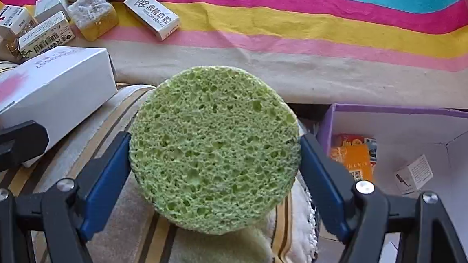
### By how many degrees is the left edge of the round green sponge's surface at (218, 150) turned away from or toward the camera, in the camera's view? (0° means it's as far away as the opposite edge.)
2° toward.

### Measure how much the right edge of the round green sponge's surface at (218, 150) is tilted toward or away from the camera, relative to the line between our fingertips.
1° away.

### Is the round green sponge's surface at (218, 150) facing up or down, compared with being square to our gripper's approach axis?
Up.

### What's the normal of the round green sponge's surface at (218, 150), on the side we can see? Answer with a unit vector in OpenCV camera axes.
[0.09, -0.12, -0.99]

